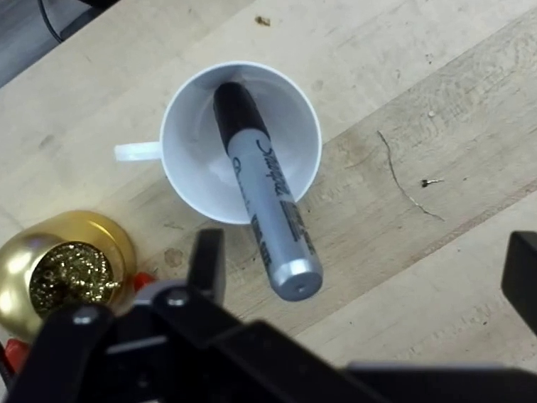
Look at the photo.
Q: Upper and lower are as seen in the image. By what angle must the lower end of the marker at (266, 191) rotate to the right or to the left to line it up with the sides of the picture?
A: Turn it 20 deg left.
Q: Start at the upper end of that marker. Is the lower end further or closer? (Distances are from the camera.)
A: Closer.
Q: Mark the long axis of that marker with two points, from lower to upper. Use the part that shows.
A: (305, 298) and (226, 82)
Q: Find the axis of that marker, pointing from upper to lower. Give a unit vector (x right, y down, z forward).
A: (0.25, 0.68, -0.69)
